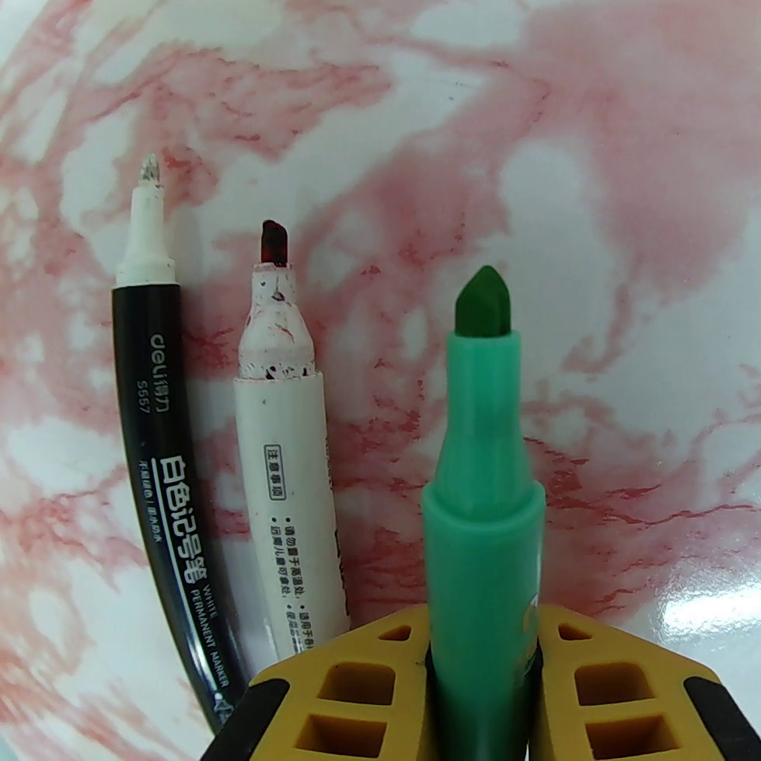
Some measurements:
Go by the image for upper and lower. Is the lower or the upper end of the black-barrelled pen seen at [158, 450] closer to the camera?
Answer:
Upper.
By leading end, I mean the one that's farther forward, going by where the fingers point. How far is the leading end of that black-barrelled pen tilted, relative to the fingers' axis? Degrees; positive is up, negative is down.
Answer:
67
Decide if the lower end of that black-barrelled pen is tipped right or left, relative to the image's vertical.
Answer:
Right.
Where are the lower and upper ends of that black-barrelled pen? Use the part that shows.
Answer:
[242, 730] and [149, 155]
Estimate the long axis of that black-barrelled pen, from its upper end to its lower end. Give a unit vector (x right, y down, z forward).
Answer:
x=0.08, y=0.99, z=0.09
